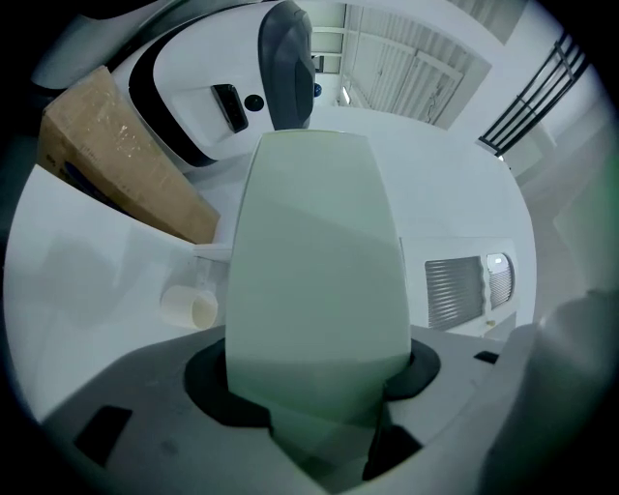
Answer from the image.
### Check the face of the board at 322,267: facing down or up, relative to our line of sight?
Up

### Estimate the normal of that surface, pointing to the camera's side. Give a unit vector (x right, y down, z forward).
x=0.01, y=-0.29, z=-0.96

